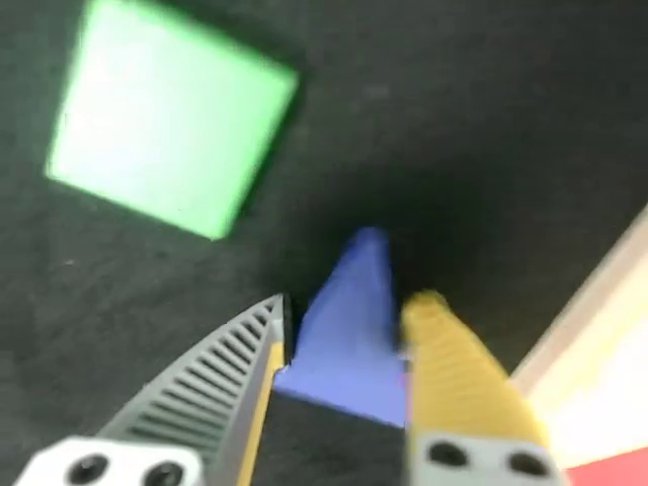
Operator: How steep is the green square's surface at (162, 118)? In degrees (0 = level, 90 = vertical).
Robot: 1°
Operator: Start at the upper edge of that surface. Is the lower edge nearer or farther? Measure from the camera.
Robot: farther
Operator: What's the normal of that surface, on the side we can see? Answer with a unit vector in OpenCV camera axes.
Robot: [0.03, 0.49, -0.87]
